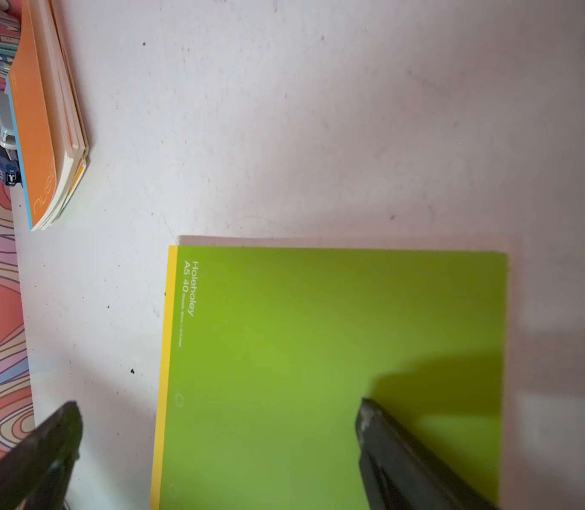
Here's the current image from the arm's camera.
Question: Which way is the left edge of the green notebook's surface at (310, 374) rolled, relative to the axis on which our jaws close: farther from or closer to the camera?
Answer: farther

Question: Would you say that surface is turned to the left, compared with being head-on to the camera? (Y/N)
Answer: Y

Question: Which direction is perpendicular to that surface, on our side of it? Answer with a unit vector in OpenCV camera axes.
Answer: (-0.45, 0.02, -0.89)

